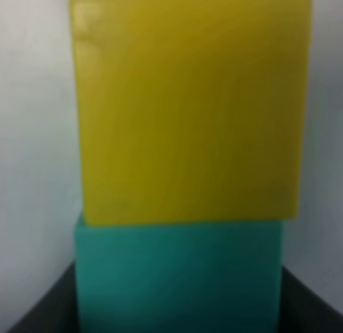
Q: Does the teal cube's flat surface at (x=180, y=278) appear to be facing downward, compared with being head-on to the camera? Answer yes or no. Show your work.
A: Normal (right, down, forward): [0.05, 0.25, -0.97]
Result: Yes
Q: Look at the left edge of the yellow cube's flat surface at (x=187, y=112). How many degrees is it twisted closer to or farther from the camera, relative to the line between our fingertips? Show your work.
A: Normal (right, down, forward): [0.06, 0.25, -0.97]
Line between the fingertips: [1.00, -0.01, 0.05]
Result: 0°
